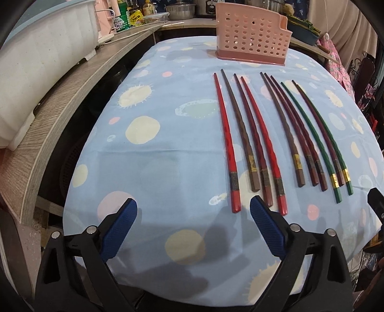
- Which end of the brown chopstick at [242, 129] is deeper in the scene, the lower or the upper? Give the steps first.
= Ends: upper [221, 69]; lower [256, 191]
Axis, lower to upper (right, down, forward): (-0.02, -0.86, 0.51)
Result: upper
